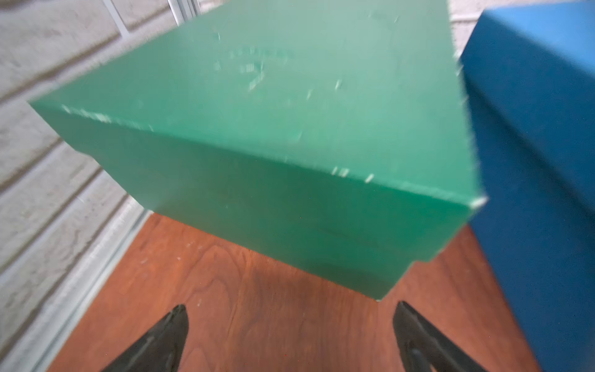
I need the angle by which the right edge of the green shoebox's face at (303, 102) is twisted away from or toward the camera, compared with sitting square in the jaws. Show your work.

Normal (right, down, forward): x=-0.07, y=-0.63, z=-0.77
Line between the fingertips: x=1.00, y=0.00, z=0.02
Result: toward by 5°

